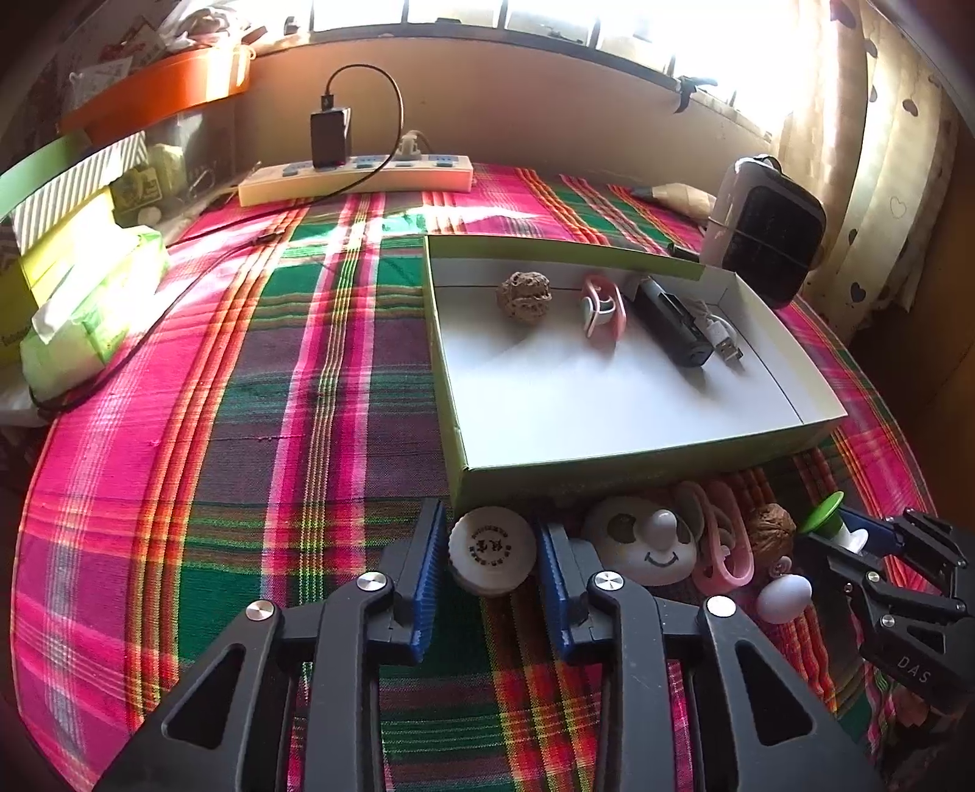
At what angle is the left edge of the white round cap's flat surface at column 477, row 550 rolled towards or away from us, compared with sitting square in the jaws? 3 deg towards
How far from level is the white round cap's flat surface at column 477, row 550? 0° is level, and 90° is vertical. 7 deg
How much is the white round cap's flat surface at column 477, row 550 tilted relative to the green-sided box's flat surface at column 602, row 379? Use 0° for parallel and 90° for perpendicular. 7 deg
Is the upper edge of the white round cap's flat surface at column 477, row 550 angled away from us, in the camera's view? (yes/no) Yes
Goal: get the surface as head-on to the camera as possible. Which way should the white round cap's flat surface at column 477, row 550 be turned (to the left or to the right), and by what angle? Turn it 3 deg left
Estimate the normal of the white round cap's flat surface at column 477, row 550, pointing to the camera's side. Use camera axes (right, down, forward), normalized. x=0.07, y=-0.57, z=-0.82
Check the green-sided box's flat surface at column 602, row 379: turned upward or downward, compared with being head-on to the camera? Up
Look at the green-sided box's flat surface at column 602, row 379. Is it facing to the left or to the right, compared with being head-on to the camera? Right
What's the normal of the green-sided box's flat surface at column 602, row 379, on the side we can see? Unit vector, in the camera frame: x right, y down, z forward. x=0.14, y=-0.64, z=-0.76
